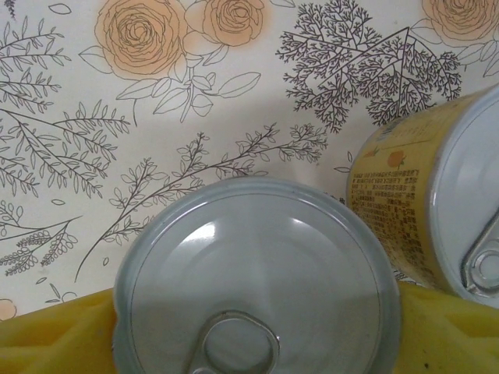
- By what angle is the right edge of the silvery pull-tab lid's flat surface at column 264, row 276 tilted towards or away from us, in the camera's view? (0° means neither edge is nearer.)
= Away by 3°.
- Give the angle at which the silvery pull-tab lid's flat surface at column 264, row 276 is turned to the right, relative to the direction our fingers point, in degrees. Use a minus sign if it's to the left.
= 2
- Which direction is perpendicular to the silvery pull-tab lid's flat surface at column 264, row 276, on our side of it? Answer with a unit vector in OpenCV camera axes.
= (0.01, -0.02, -1.00)
